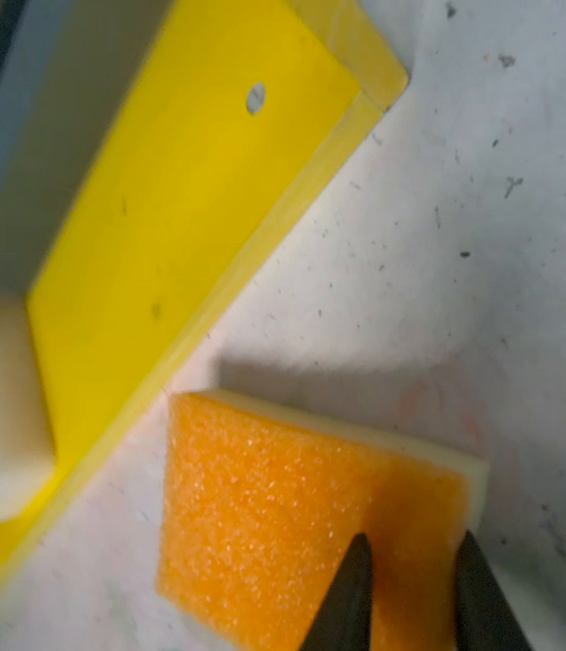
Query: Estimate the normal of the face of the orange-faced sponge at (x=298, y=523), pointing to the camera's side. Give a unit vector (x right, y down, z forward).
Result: (-0.71, -0.06, -0.70)
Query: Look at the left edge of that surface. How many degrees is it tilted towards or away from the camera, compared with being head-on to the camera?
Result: 44° away from the camera
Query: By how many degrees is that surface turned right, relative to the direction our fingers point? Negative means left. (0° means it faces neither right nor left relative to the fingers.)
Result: -30
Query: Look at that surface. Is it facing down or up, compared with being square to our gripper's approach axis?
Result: Up
